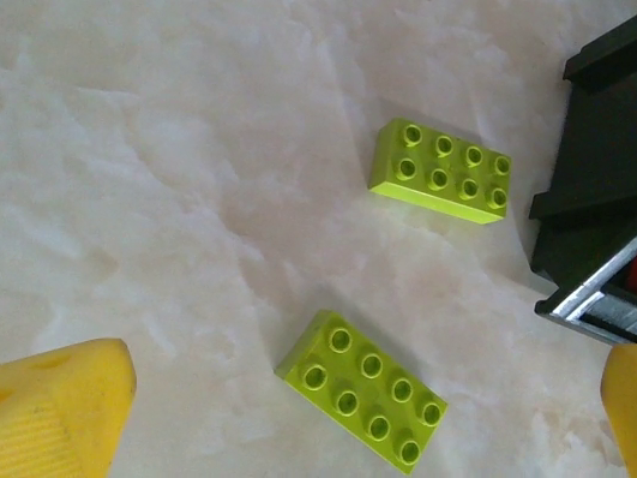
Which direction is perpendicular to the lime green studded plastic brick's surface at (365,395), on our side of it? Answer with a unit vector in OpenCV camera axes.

[0.30, -0.14, -0.94]

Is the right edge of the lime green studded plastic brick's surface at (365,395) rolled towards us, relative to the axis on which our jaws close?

Nope.

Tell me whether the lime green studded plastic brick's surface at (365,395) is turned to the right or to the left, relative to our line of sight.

To the right.

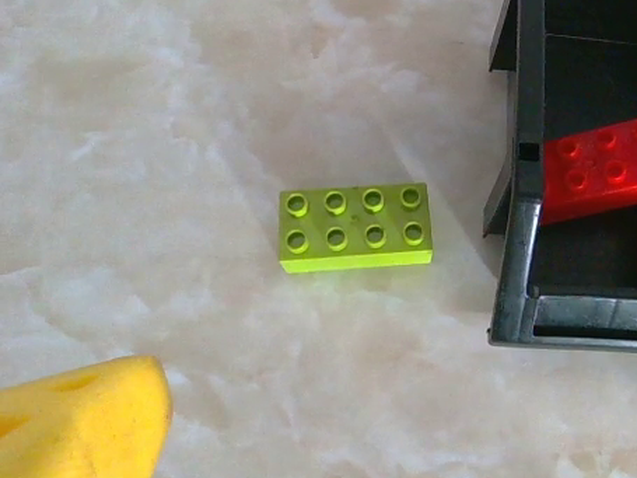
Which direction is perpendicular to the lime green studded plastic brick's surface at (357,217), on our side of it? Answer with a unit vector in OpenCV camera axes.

[-0.12, -0.27, -0.95]

